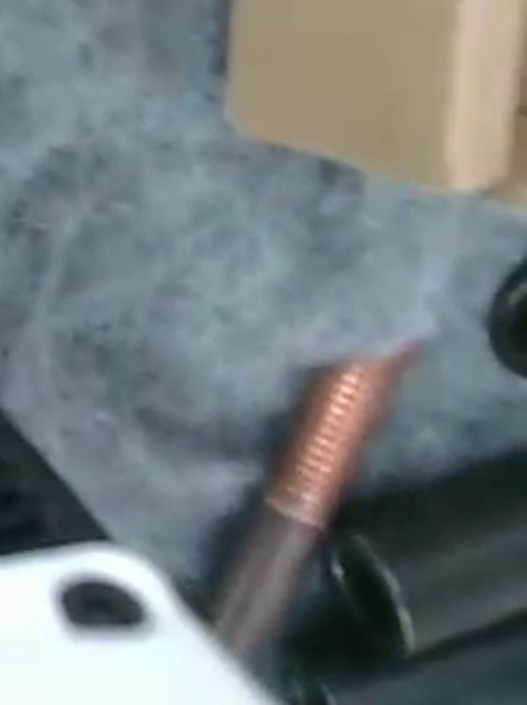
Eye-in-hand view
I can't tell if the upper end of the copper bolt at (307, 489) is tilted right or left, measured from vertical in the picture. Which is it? Right.
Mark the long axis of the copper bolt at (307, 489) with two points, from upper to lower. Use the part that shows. (383, 331) and (228, 649)
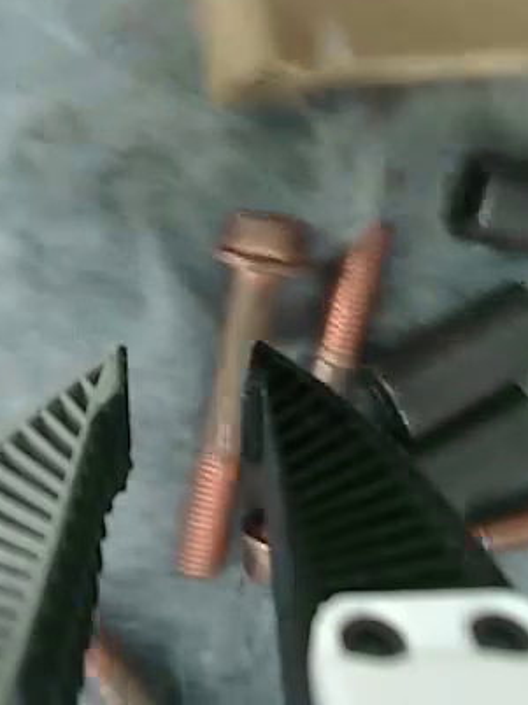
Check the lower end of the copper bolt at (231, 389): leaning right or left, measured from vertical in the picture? Left.
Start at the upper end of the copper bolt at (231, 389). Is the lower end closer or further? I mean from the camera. Further.
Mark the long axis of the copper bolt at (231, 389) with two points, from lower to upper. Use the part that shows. (191, 576) and (267, 213)
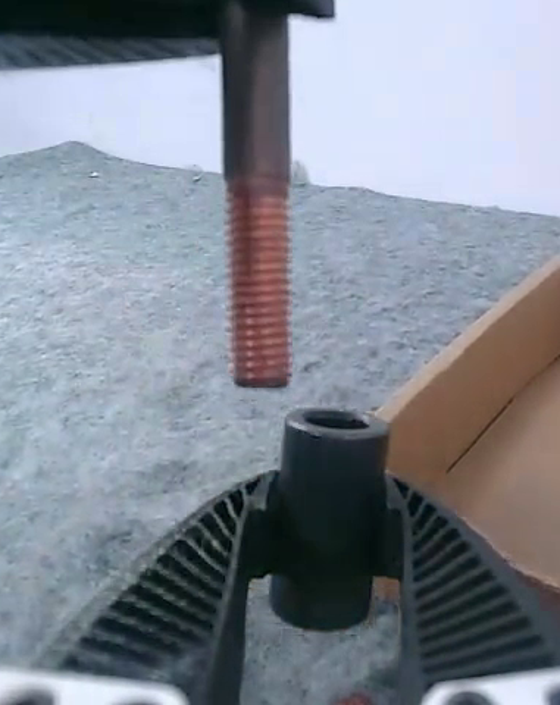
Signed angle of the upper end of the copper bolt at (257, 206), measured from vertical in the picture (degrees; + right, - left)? -2
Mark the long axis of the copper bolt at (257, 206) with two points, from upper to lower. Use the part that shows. (251, 1) and (262, 387)
